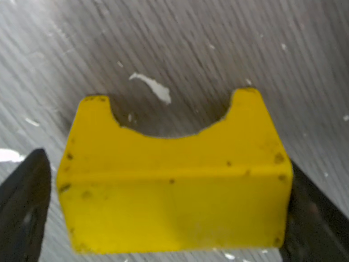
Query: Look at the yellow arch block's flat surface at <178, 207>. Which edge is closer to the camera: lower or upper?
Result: upper
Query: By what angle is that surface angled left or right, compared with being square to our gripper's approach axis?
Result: 2 deg left
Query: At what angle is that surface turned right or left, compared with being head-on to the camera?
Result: 3 deg right
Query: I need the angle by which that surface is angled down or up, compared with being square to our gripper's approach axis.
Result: 8 deg up
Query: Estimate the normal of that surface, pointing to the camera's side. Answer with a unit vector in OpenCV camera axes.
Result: (0.02, 0.67, -0.75)
